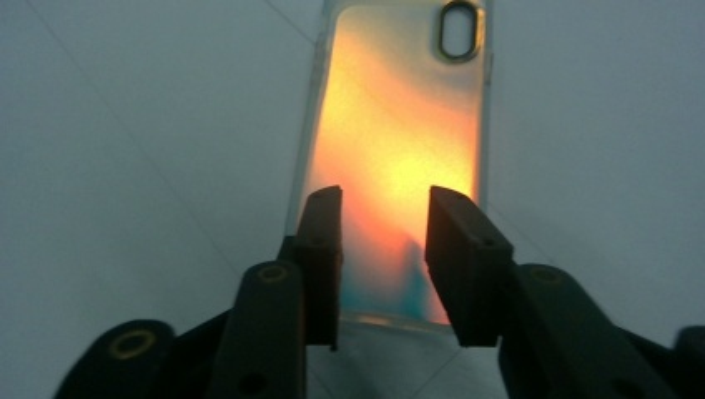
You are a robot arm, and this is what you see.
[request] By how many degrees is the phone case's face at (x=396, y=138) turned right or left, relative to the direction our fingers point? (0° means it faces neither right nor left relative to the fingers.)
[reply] 8 deg left
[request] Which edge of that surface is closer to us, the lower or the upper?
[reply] the lower edge
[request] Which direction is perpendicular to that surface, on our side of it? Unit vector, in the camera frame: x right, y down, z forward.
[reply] x=-0.11, y=-0.25, z=-0.96
